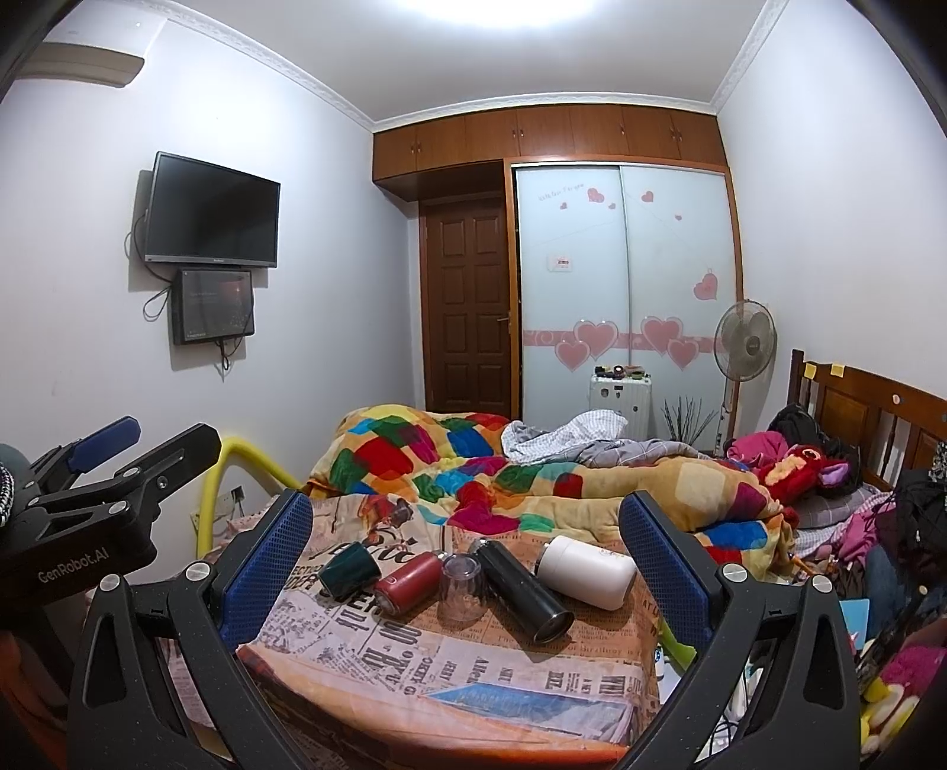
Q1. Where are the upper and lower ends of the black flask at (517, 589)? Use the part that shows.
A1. (477, 538) and (559, 639)

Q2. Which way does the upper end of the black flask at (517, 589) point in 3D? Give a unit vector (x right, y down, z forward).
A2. x=-0.42, y=-0.24, z=0.88

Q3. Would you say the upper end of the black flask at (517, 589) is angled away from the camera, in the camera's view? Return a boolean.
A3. True

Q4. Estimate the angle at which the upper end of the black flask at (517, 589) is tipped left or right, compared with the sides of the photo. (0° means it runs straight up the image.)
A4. Left by 39 degrees.

